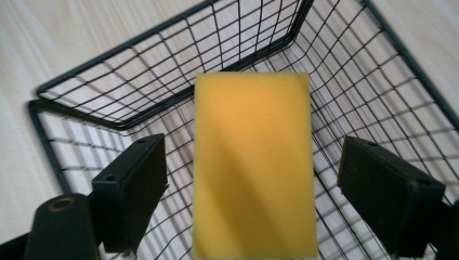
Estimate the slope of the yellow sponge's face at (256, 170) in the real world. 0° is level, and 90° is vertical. 1 degree.
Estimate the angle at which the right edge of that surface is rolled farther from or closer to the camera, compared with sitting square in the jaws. 1 degree closer.
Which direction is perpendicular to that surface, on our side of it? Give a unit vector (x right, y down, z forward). x=-0.01, y=-0.17, z=-0.99
